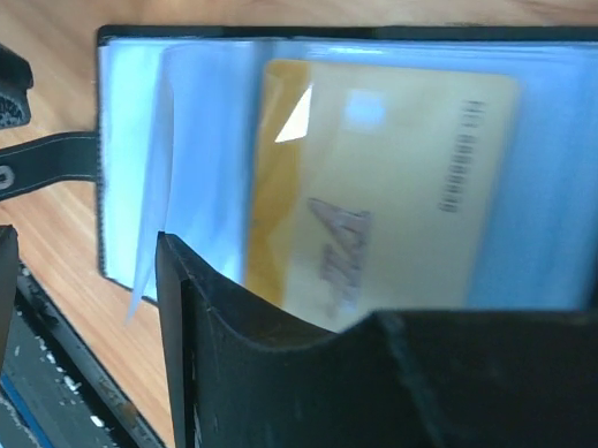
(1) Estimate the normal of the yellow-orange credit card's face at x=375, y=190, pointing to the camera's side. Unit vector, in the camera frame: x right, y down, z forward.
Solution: (-0.44, 0.27, -0.85)
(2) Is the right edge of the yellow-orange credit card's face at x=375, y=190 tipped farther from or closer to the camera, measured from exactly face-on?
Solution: Closer to the camera.
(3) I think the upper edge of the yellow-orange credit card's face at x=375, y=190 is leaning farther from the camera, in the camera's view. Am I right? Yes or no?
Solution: No.
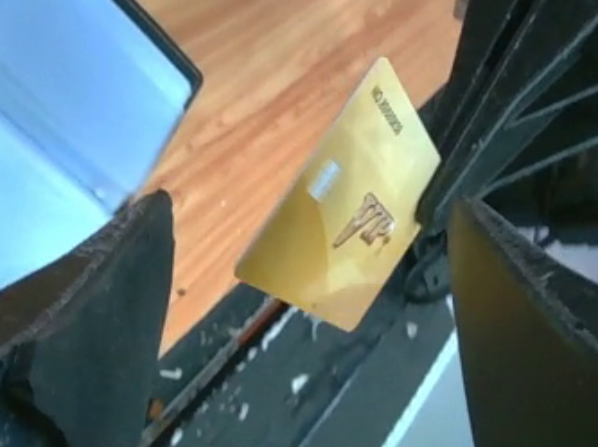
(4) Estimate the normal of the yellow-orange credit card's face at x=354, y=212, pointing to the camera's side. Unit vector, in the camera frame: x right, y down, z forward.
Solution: (0.74, 0.41, -0.53)
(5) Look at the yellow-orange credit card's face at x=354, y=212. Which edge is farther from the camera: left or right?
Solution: The right edge.
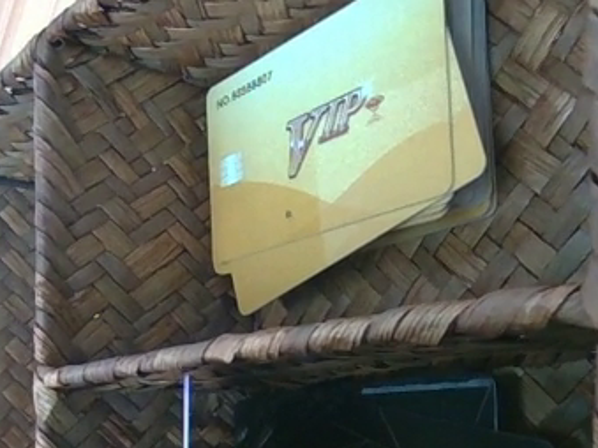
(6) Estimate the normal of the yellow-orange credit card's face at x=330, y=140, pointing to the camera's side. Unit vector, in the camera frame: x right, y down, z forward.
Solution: (-0.71, -0.13, -0.69)
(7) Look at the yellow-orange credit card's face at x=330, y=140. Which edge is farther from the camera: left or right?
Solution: The left edge.
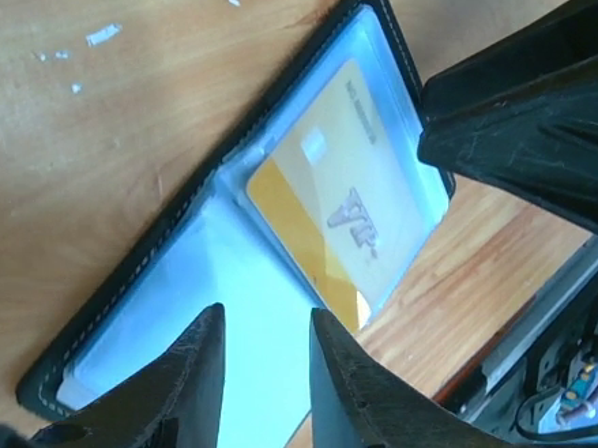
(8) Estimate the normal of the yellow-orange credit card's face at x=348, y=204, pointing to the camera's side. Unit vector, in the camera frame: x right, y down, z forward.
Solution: (0.71, 0.25, -0.66)
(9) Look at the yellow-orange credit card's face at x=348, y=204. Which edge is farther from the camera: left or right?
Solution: The right edge.
